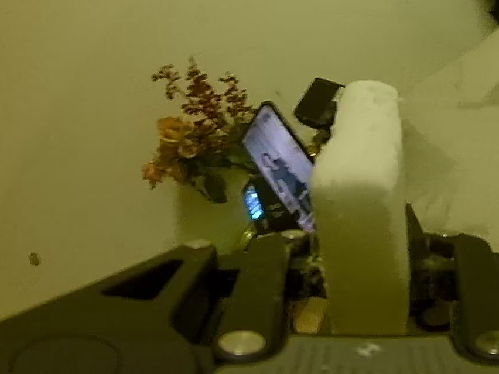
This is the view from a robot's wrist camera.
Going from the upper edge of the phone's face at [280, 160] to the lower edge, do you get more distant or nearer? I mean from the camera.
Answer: More distant.
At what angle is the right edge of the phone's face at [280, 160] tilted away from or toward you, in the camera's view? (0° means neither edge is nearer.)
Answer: Toward by 46 deg.
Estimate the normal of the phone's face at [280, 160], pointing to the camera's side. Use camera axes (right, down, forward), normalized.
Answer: [-0.75, 0.26, -0.61]
